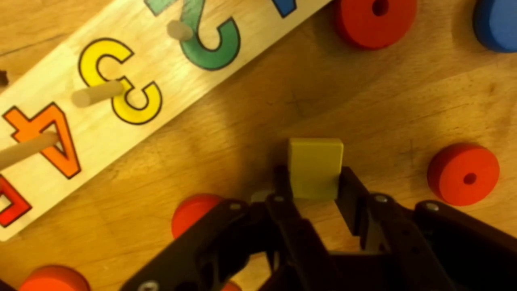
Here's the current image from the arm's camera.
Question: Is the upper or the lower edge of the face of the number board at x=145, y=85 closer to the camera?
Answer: the upper edge

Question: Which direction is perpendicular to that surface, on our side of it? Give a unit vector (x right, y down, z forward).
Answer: (0.06, 0.34, -0.94)

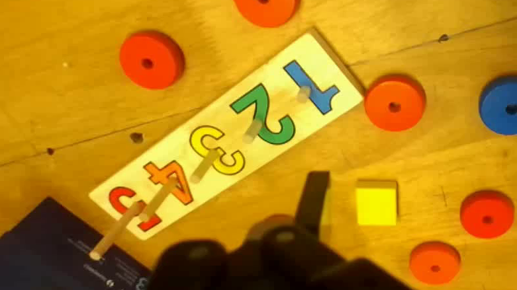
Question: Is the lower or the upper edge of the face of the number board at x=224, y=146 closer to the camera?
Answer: the upper edge

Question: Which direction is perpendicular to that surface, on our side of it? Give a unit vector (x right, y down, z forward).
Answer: (-0.28, 0.53, -0.80)

